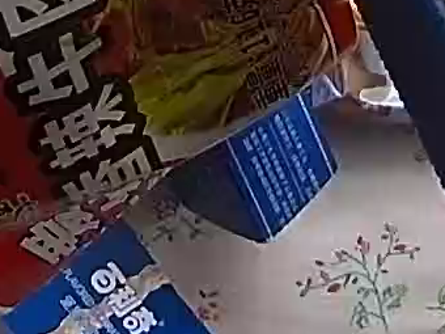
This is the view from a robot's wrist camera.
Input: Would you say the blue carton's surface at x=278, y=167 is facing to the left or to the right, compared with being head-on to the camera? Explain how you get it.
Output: Normal (right, down, forward): (0.63, 0.04, -0.78)
Result: To the right.
